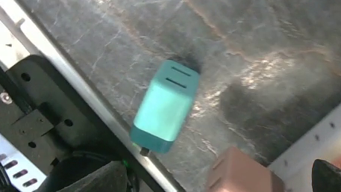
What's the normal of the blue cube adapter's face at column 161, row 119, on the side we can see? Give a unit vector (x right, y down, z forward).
(-0.21, 0.36, -0.91)
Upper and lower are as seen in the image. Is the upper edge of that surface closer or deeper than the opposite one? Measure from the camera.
Closer
